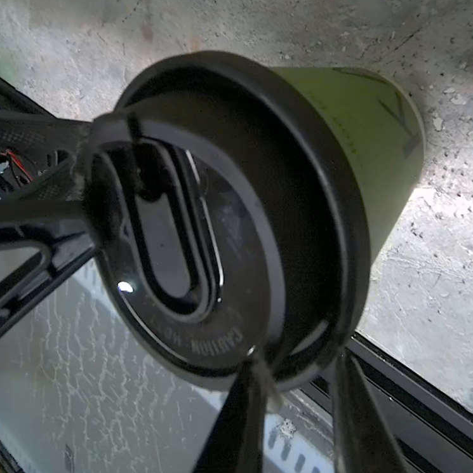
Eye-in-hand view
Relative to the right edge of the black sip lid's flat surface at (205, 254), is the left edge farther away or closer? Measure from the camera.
farther away
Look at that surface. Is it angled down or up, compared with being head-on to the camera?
down
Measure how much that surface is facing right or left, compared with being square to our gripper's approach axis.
left by 29 degrees
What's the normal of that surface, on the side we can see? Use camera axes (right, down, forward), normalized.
[-0.58, 0.39, -0.71]
